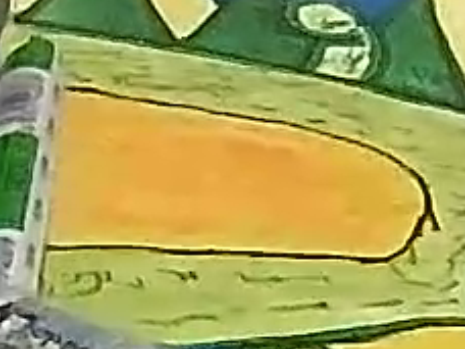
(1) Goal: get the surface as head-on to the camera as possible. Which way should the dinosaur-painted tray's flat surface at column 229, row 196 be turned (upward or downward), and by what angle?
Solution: Turn it downward by 57°
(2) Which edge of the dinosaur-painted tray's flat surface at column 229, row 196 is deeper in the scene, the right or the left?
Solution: The right edge
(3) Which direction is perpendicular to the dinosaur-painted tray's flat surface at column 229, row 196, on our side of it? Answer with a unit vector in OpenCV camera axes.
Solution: x=0.20, y=-0.83, z=-0.52
